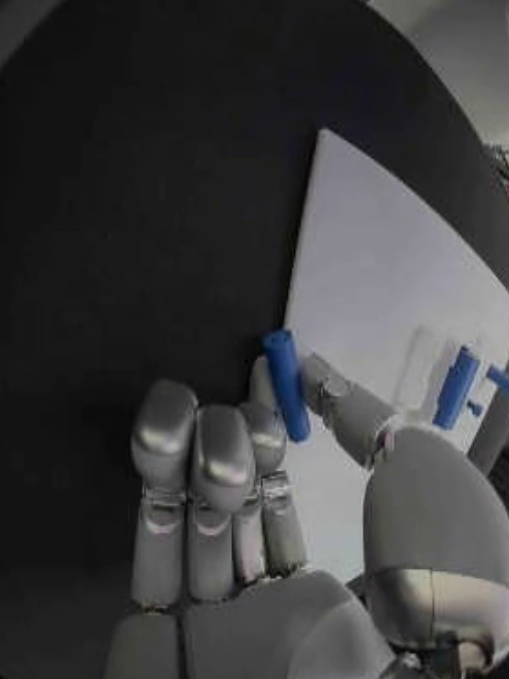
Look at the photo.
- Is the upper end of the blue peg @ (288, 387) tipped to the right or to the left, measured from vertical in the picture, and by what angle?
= Left by 14 deg.
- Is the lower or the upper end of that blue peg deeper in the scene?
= Lower.
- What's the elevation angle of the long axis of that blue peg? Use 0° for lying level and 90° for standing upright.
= 1 deg.
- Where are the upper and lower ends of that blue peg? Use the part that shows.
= (275, 331) and (302, 443)
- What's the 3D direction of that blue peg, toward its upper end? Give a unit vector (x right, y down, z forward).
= x=-0.31, y=-0.88, z=-0.37
